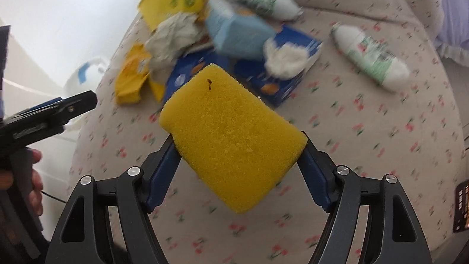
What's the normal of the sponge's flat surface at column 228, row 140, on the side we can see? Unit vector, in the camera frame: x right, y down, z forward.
(-0.10, -0.17, -0.98)
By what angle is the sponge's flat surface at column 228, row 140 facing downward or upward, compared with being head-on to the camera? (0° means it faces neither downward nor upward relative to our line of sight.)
8 degrees up
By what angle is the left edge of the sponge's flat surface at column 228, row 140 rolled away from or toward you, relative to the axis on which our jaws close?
5 degrees away
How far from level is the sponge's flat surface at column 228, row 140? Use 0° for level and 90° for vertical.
10 degrees
